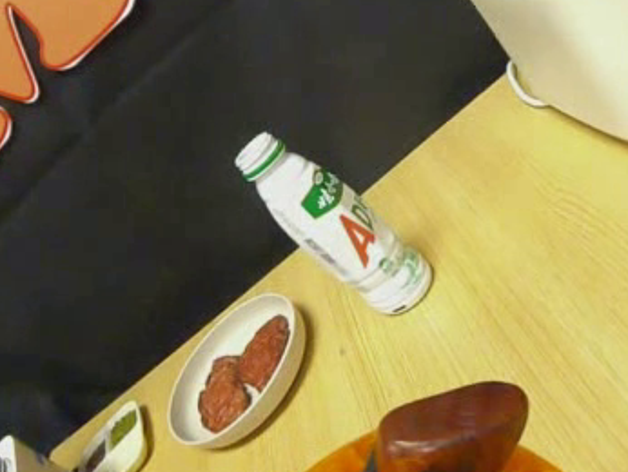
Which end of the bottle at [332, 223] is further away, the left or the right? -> Right
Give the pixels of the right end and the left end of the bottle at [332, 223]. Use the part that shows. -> [419, 301] and [247, 144]
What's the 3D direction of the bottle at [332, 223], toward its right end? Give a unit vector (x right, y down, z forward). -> x=0.68, y=0.69, z=0.26
